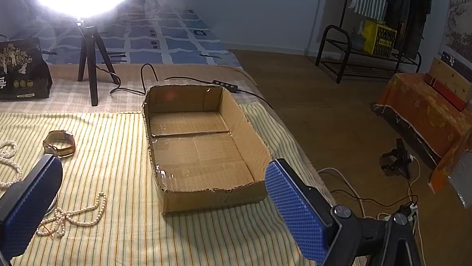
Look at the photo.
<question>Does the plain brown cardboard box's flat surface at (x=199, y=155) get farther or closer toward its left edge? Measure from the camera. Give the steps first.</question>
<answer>Normal (right, down, forward): [0.21, -0.77, -0.60]
Result: closer</answer>
